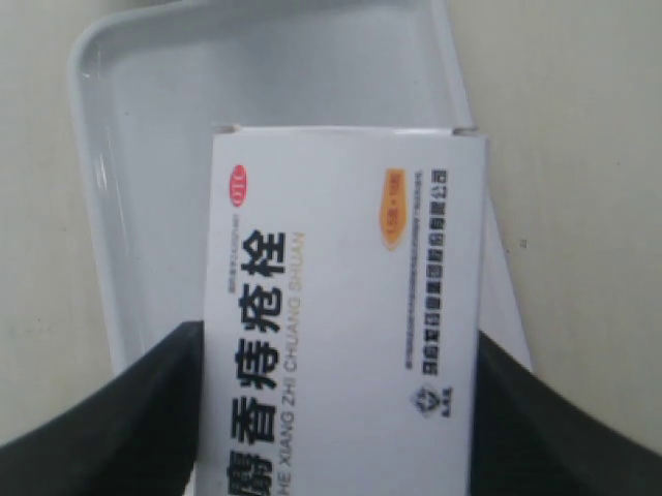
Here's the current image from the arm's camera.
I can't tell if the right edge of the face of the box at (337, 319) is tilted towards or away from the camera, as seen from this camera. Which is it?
towards the camera
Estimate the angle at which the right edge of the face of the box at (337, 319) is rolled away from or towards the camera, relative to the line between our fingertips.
12° towards the camera
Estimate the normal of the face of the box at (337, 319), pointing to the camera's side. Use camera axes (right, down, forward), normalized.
x=-0.20, y=-0.02, z=-0.98
